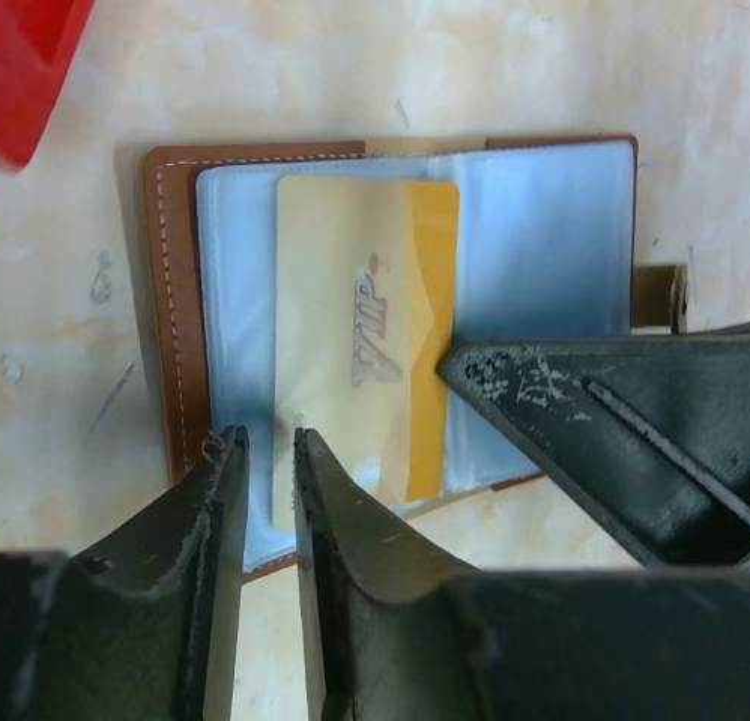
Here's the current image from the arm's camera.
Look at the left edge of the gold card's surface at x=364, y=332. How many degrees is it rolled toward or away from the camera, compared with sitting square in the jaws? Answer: toward by 26 deg
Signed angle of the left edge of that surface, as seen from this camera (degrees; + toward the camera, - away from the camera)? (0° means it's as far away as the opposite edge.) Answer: 35
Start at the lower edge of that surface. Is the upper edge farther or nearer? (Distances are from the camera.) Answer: nearer
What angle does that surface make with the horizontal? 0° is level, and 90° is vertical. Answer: 3 deg
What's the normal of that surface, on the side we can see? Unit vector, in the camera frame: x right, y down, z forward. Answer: (0.58, 0.16, -0.80)
